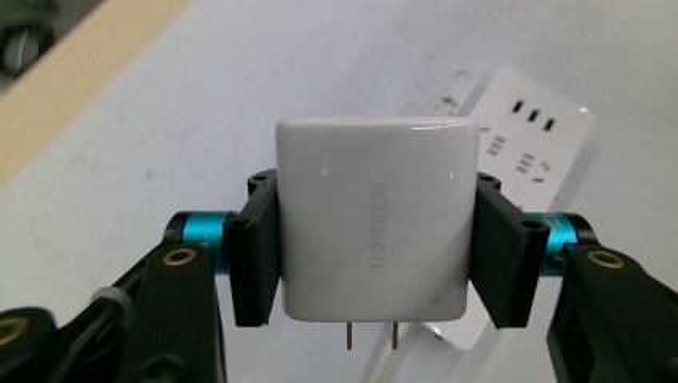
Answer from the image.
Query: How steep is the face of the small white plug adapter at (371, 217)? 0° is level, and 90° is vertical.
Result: 28 degrees
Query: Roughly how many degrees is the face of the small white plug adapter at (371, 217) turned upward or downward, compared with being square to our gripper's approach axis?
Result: 6 degrees up
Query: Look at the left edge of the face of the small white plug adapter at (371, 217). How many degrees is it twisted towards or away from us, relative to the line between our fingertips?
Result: 2 degrees away
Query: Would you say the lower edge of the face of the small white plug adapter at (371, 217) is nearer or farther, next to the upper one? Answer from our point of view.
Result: farther
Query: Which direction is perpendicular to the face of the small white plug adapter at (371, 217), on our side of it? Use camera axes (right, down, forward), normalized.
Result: [-0.04, 0.21, -0.98]
